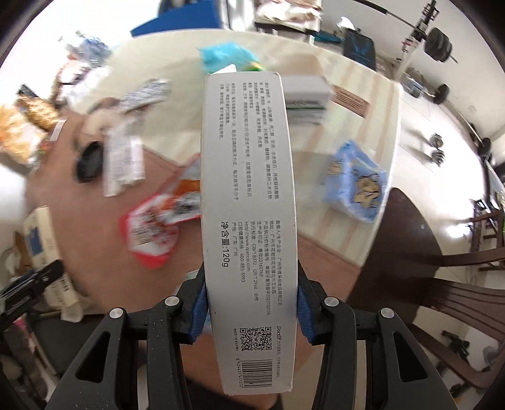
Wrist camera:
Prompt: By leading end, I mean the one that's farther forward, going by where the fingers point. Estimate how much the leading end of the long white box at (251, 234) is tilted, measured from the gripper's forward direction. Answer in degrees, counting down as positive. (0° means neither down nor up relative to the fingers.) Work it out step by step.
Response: Ends: upper (246, 71); lower (256, 394)
Axis, lower to upper (right, down, forward): (-0.03, -1.00, 0.06)
Fingers: (-0.01, -0.21, 0.98)
Result: -74

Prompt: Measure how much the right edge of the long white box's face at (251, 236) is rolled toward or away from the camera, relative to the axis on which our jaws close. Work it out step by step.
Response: Normal (right, down, forward): (0.01, -0.06, -1.00)
Line between the fingertips: (1.00, 0.00, 0.02)
Result: 0°

